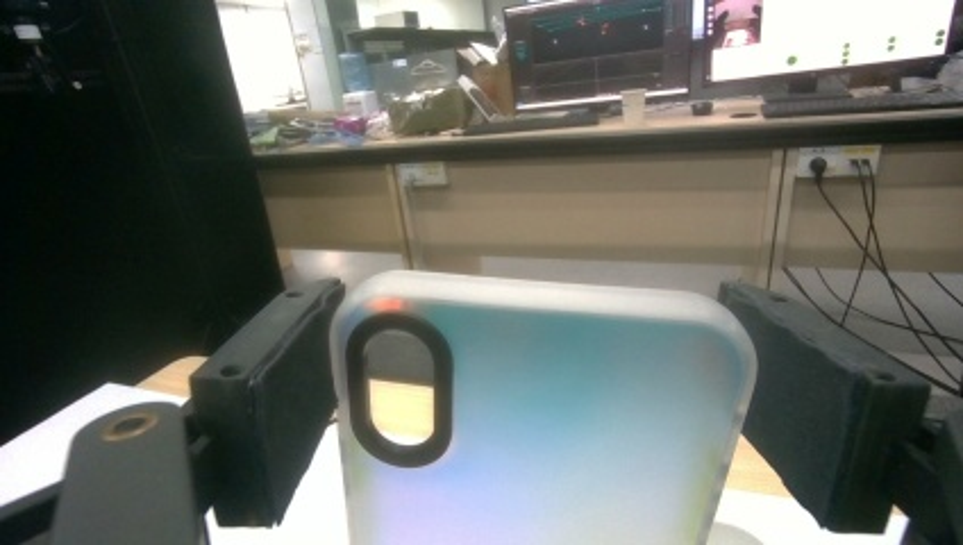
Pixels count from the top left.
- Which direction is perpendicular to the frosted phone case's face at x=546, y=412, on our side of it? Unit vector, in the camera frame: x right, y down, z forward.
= x=-0.04, y=0.32, z=-0.95
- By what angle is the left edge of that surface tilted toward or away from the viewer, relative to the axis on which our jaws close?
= Away by 3 deg.
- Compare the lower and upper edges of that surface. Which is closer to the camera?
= Upper.
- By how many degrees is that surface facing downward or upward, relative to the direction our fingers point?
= Down by 1 deg.
